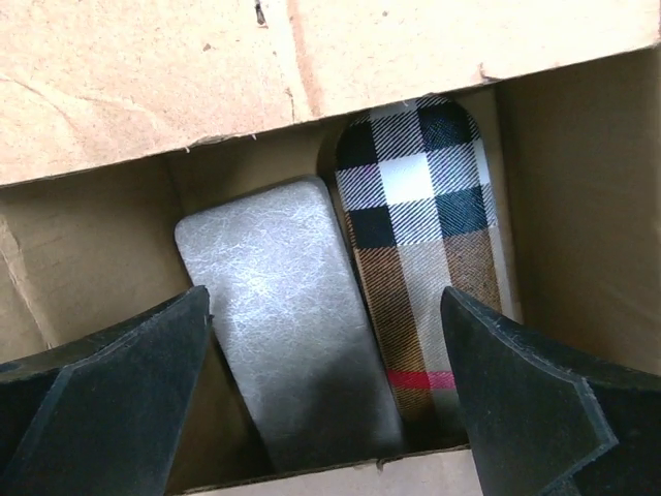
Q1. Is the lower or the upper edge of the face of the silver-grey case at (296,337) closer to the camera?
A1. Upper.

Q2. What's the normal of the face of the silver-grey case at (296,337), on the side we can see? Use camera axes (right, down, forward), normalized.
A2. [-0.02, 0.25, -0.97]

